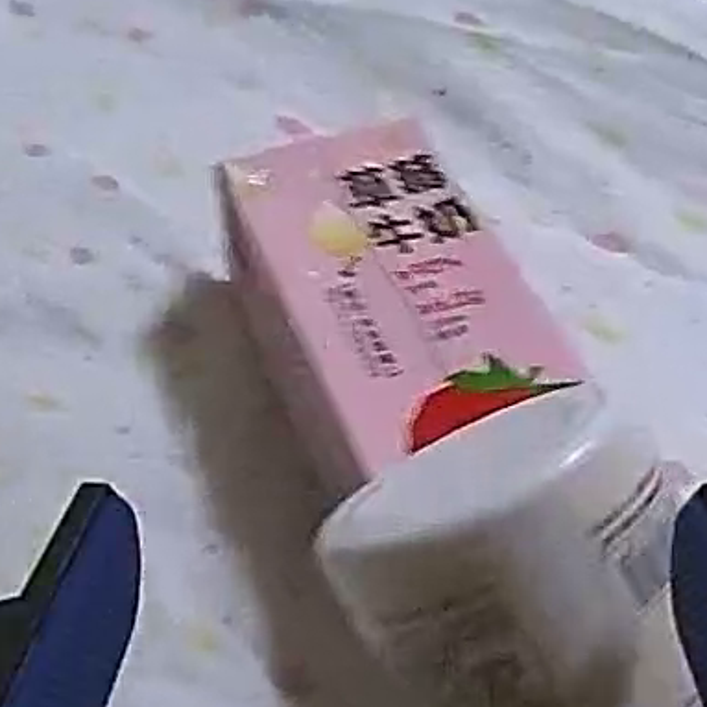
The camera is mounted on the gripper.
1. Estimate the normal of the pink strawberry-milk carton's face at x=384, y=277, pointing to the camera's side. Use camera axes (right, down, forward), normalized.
[0.00, -0.66, -0.75]
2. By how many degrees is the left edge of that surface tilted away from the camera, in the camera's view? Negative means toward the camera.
-2
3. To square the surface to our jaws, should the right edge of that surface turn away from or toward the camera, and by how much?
turn it toward the camera by 1°
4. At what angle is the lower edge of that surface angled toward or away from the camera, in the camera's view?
toward by 45°
